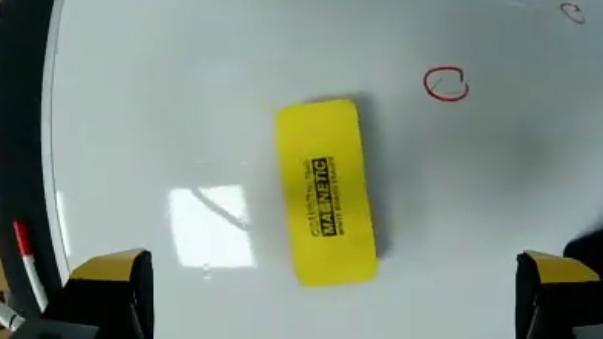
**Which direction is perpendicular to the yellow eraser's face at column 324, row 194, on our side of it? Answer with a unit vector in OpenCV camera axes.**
x=-0.14, y=0.04, z=-0.99

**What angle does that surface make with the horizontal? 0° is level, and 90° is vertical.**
1°

